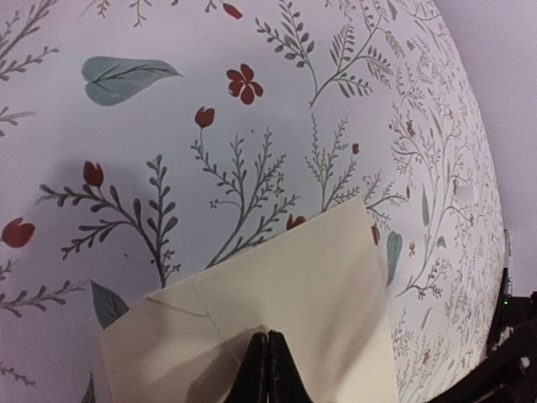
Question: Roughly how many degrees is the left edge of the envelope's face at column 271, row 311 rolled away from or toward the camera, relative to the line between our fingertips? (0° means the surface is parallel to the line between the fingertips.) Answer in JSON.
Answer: {"direction": "toward", "degrees": 36}

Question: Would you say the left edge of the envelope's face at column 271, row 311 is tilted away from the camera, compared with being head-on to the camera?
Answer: No

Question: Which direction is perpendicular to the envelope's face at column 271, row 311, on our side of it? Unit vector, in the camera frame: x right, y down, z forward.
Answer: (0.59, -0.09, -0.80)

